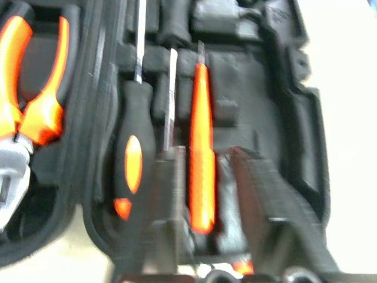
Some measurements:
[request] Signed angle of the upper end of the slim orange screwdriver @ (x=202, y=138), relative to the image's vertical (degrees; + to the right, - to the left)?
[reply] -1
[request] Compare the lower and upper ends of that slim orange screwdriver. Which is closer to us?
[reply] the lower end
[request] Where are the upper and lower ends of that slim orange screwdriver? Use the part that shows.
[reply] (x=200, y=41) and (x=203, y=233)
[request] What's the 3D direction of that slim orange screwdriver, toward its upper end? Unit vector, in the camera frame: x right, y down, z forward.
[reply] (0.01, -0.94, 0.34)
